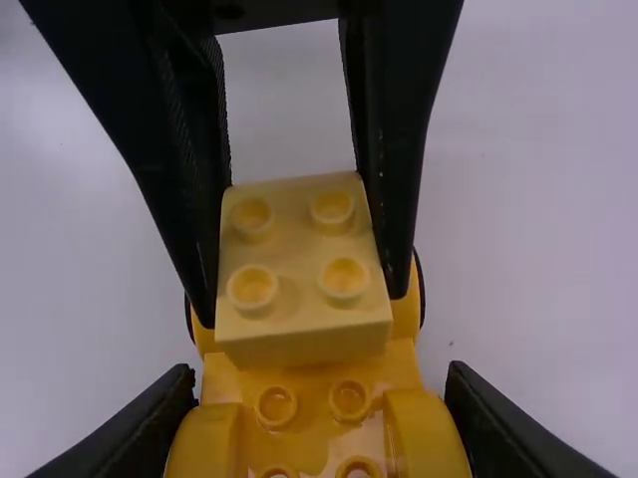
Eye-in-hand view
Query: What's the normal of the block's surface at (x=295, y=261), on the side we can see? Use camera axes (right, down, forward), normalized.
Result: [-0.10, -0.55, -0.83]
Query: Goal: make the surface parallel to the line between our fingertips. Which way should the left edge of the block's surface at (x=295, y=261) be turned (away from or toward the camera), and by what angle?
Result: Turn it toward the camera by 5°.
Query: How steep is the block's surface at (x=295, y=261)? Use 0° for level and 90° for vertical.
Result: 5°.
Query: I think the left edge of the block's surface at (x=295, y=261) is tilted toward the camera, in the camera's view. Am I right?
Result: Nope.
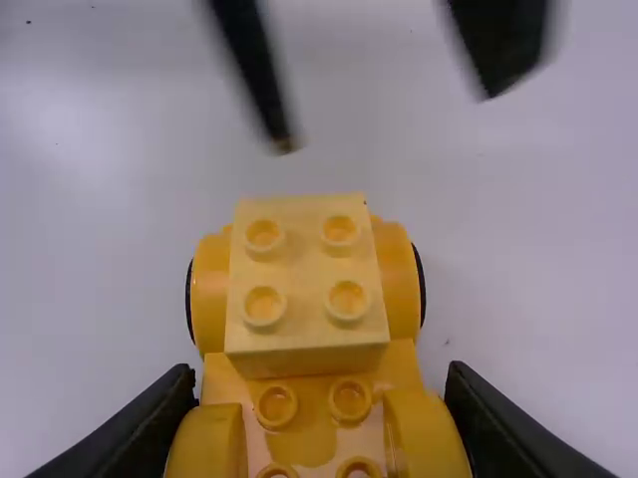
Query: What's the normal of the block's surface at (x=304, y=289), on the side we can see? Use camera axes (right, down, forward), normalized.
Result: [-0.02, -0.46, -0.89]
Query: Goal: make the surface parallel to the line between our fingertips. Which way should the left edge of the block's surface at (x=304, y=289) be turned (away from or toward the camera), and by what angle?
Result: 0°.
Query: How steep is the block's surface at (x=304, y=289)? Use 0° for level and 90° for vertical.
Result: 9°.
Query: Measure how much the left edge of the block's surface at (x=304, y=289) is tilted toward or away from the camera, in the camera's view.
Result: Away by 3°.
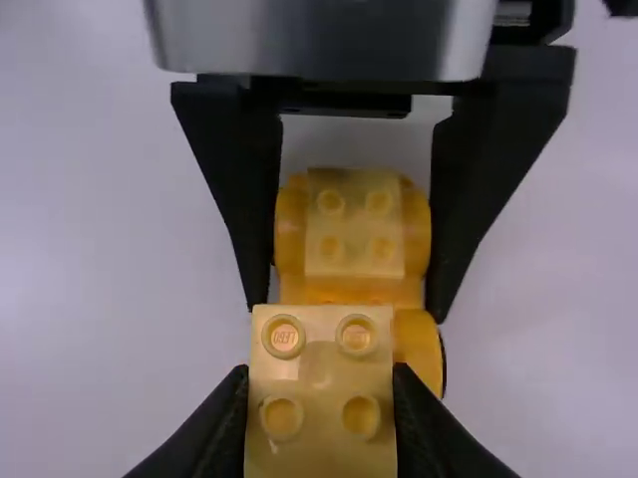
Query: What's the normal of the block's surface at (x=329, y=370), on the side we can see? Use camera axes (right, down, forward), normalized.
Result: [0.02, -0.33, -0.94]
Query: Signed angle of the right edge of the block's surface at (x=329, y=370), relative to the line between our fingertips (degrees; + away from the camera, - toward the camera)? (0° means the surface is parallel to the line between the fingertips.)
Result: 2
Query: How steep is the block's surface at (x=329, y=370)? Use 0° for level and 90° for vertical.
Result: 3°.
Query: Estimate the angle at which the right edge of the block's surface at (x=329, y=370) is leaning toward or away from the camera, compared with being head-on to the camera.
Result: Away by 3°.
